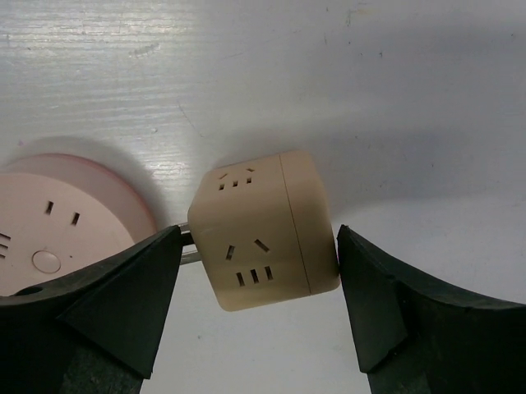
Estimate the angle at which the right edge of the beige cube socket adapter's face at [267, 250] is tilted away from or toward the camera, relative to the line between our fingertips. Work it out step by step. Normal (right, down, forward): [0.01, 0.39, -0.92]
Line between the fingertips: [1.00, 0.00, -0.03]
Result: 2 deg away from the camera
